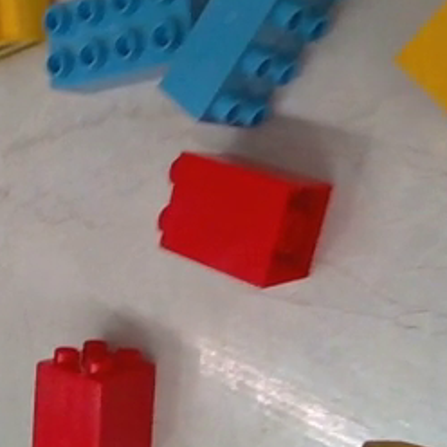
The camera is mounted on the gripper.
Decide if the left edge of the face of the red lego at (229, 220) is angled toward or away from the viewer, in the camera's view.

away from the viewer

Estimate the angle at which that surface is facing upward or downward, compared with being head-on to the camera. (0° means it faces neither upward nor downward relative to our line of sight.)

downward by 2°

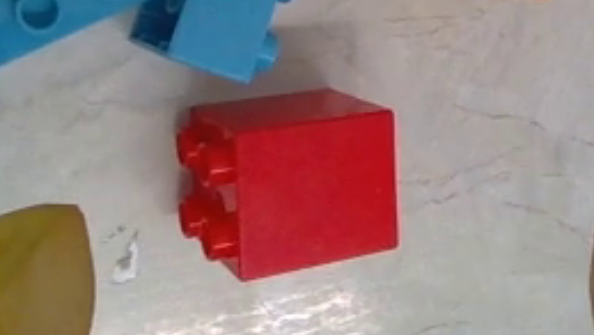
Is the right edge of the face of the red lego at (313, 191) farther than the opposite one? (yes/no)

yes

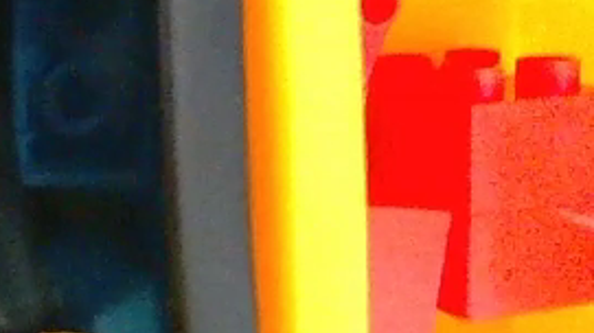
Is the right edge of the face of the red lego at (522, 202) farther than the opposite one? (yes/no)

yes

